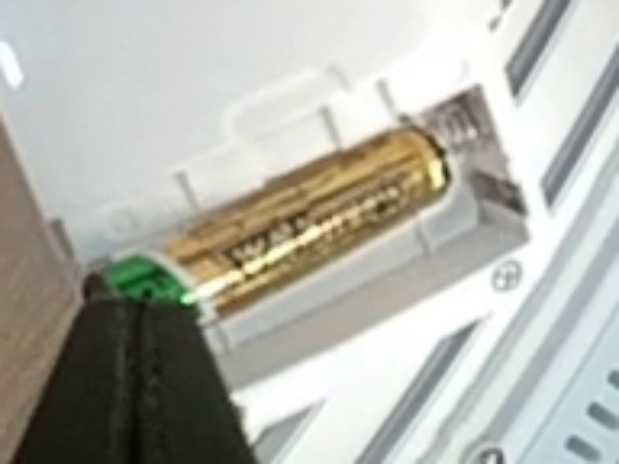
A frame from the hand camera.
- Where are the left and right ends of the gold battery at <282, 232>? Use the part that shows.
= <118, 306> and <442, 150>
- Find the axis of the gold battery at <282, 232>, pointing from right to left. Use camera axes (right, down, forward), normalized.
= x=-0.84, y=0.42, z=-0.34
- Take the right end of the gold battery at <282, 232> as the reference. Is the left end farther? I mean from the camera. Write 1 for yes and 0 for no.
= 0
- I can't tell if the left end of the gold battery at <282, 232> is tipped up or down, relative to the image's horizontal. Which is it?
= Down.
